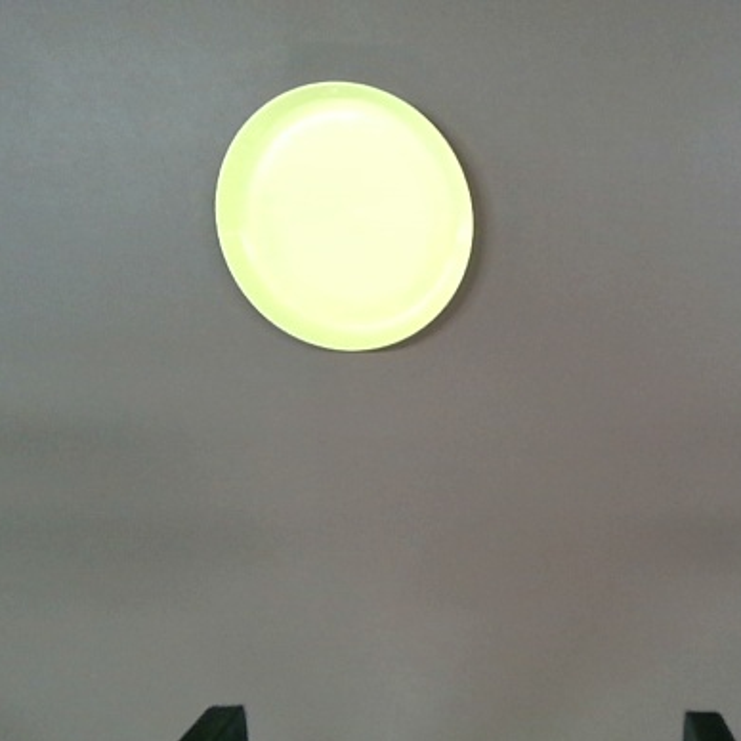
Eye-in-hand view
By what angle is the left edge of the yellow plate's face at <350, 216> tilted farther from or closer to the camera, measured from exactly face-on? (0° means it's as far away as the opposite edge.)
13° farther from the camera
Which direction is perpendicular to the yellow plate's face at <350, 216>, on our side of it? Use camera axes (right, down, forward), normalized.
x=-0.21, y=0.18, z=-0.96
